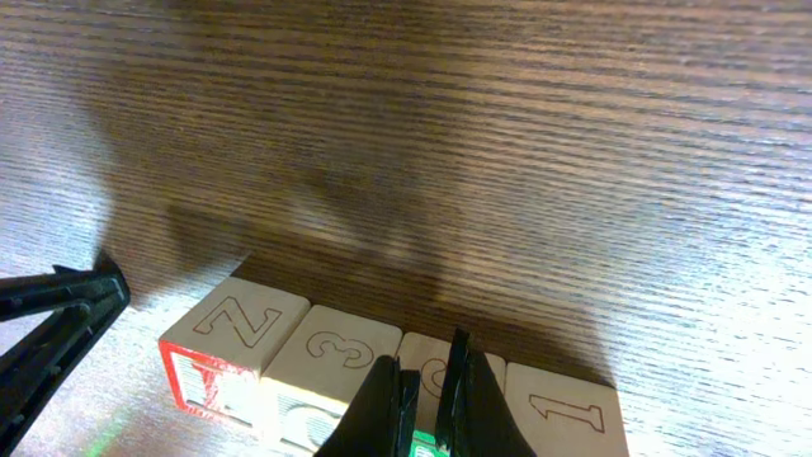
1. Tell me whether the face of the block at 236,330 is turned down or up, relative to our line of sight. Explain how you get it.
Normal (right, down, forward): (0.11, -0.81, -0.58)
Result: Up
